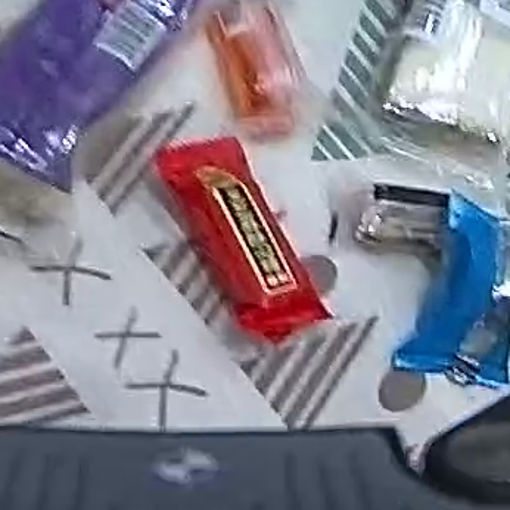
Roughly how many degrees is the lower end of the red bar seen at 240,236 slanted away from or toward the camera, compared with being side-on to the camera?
toward by 18°
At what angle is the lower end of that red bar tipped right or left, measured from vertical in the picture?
right by 27°
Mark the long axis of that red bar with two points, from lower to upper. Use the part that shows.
294,339 and 187,132
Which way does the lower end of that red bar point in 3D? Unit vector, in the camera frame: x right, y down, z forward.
(0.44, 0.85, -0.29)
